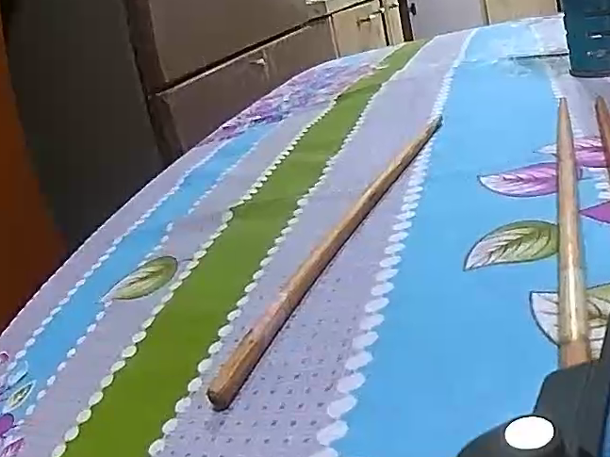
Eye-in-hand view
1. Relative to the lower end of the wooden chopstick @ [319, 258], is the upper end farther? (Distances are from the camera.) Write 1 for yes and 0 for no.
1
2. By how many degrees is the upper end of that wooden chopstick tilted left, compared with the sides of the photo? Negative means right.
-39
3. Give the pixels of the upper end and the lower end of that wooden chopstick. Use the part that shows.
[442, 118] and [212, 406]
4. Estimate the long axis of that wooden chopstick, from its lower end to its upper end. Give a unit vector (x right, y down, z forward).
x=0.47, y=-0.47, z=0.75
